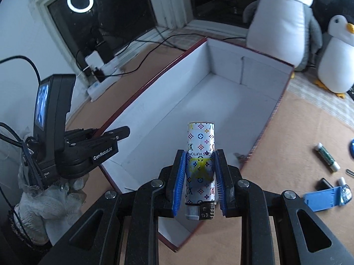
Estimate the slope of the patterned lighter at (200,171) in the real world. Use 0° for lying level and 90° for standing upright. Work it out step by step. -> Ends: upper (200,122); lower (199,219)
Axis, lower to upper (right, down, forward): (0.06, -0.96, 0.26)
Up: (-0.24, -0.46, -0.85)
Result: 12°.
